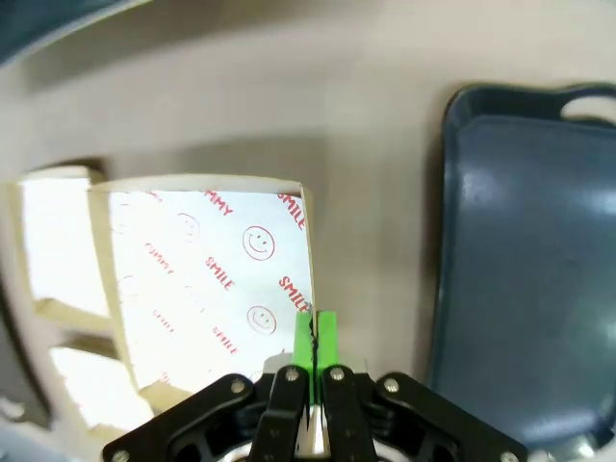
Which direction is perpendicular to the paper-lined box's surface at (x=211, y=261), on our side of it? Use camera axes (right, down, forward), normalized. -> x=-0.23, y=0.26, z=-0.94
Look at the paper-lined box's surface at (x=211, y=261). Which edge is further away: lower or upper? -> Lower.
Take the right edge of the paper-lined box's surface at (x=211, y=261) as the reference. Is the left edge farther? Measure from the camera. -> Yep.
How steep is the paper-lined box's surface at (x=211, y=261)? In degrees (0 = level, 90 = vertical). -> 7 degrees.
